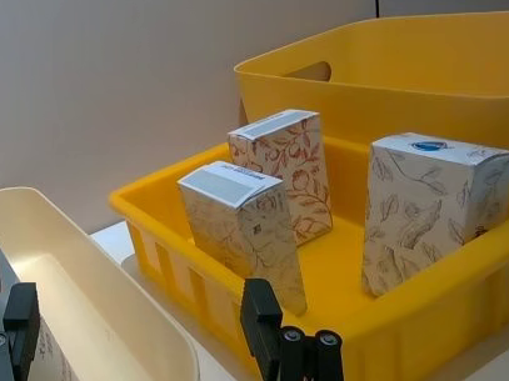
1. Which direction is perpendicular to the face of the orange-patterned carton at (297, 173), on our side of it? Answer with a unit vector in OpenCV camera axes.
x=0.58, y=0.22, z=-0.78
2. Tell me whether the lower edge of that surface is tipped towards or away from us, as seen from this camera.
Away.
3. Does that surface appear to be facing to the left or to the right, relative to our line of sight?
Right.
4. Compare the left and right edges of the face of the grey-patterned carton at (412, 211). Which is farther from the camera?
Left.
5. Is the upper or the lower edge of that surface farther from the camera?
Lower.
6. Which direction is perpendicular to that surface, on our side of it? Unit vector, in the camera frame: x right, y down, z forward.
x=-0.78, y=0.31, z=-0.55
